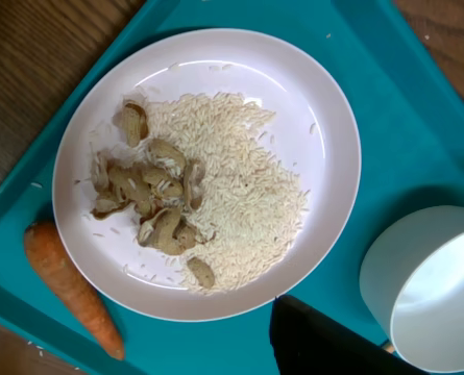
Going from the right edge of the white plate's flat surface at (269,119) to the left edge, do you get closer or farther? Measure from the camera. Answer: Closer
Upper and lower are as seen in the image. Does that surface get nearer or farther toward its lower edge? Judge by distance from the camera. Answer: Farther
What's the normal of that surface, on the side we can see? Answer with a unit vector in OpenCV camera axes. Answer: [0.33, 0.34, -0.88]
